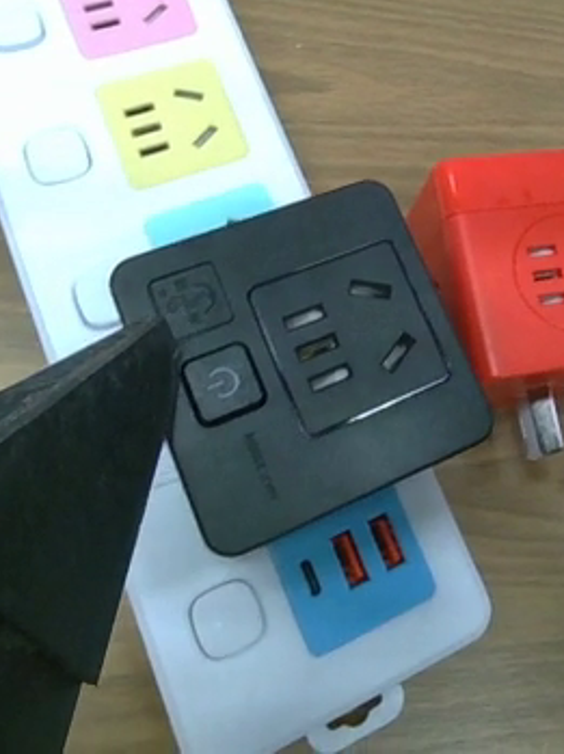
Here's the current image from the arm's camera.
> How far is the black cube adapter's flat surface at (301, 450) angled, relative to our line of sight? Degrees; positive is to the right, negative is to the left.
5
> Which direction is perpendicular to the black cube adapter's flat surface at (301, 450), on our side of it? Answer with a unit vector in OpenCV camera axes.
x=0.07, y=-0.19, z=-0.98
